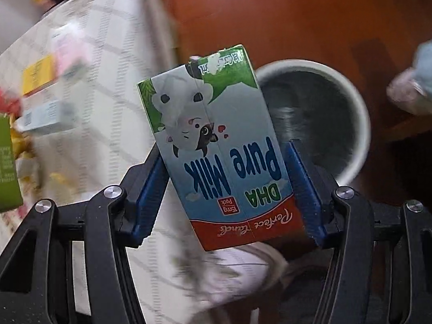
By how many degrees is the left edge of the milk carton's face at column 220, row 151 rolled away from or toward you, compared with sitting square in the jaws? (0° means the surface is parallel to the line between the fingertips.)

4° away

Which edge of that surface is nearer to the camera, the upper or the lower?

Upper

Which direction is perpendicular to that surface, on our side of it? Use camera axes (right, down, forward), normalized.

x=-0.11, y=0.33, z=-0.94

